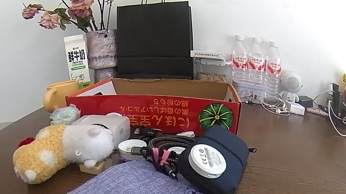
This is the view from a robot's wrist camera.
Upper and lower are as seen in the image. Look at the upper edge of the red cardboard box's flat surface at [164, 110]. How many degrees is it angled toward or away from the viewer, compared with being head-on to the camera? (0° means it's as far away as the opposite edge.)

18° toward the viewer

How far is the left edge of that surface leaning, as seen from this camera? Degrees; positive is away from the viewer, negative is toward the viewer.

11

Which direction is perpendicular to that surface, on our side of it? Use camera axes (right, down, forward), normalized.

[-0.15, 0.25, -0.96]

